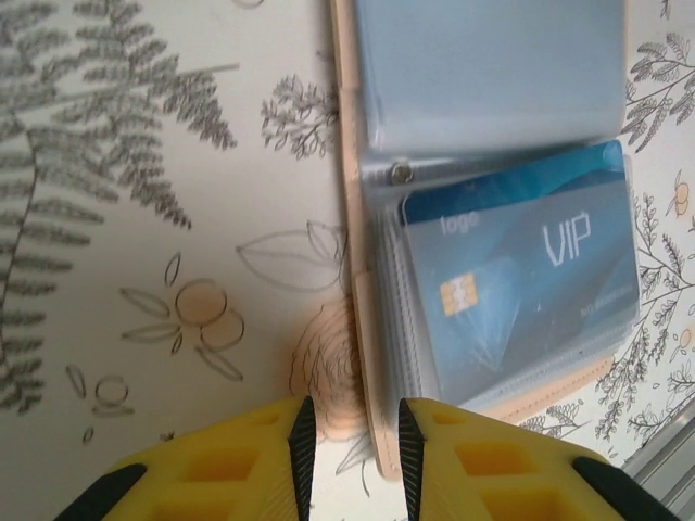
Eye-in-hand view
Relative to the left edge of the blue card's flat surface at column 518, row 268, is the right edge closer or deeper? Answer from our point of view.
Deeper.

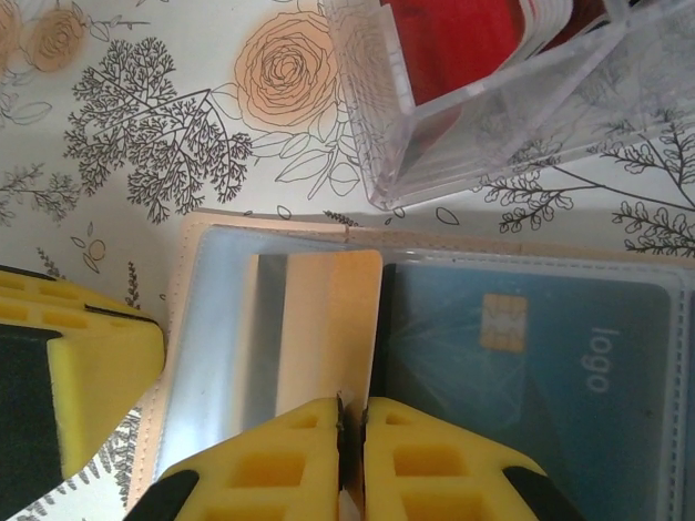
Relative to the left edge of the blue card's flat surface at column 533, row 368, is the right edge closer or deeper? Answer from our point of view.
Closer.

